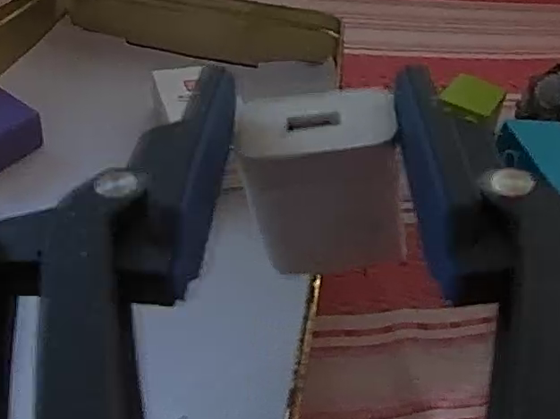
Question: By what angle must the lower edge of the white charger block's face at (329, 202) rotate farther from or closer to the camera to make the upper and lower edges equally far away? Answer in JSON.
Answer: {"turn": "closer", "degrees": 40}

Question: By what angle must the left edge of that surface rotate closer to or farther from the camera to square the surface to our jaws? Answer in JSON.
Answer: {"turn": "farther", "degrees": 1}

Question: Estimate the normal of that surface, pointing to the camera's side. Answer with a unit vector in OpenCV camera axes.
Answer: (-0.02, 0.66, -0.75)

